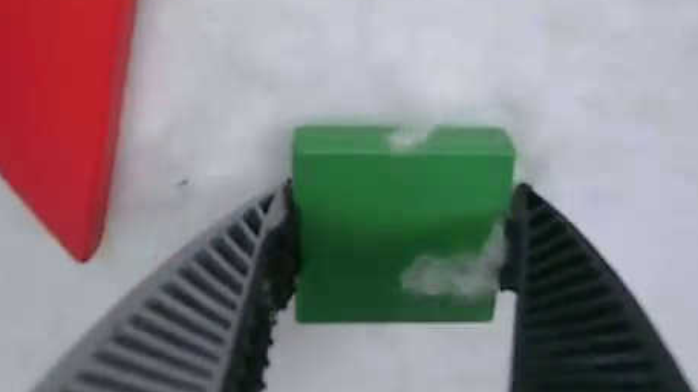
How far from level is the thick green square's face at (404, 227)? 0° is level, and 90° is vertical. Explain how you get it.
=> Normal (right, down, forward): [-0.03, 0.56, -0.83]
Up: [-0.04, 0.53, -0.85]
Result: 2°
